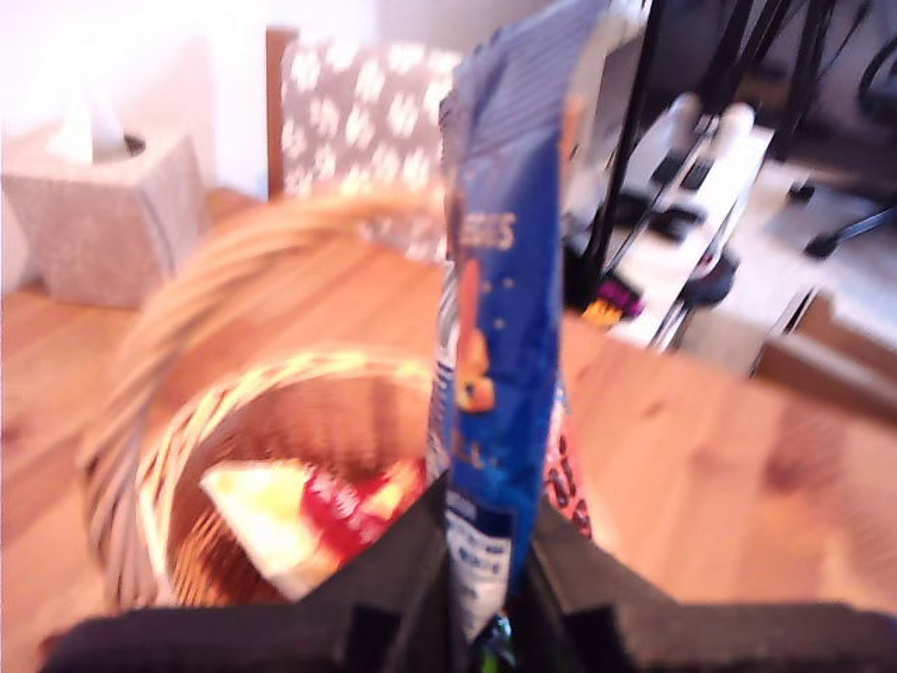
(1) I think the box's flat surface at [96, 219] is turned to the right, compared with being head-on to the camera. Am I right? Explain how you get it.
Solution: Normal (right, down, forward): [-0.14, 0.65, -0.74]
Result: no
